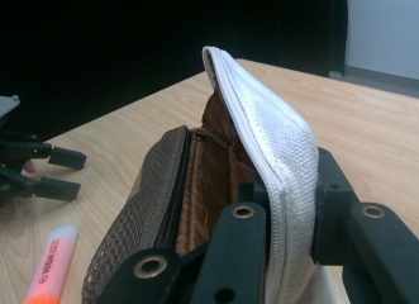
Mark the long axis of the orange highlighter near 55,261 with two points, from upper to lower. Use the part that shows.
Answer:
67,224 and 40,303
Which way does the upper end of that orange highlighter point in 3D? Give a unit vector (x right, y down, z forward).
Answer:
x=-0.14, y=-0.56, z=0.82
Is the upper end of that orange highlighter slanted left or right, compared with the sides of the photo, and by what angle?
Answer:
right by 19 degrees
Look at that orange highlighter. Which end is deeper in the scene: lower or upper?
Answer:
upper
